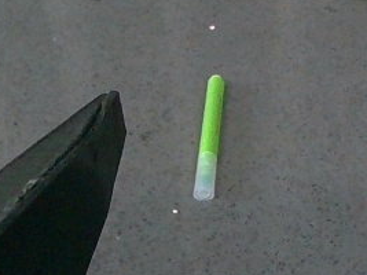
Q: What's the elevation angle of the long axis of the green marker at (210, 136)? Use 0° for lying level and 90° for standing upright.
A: 2°
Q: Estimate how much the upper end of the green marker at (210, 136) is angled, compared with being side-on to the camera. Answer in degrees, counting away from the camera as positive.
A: 44
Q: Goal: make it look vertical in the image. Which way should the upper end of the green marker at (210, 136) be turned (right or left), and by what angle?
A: Turn it 6° left
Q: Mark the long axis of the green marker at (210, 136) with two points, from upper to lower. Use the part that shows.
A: (216, 74) and (203, 200)
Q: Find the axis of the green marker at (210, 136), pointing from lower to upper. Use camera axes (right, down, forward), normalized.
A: x=0.10, y=-0.73, z=0.68
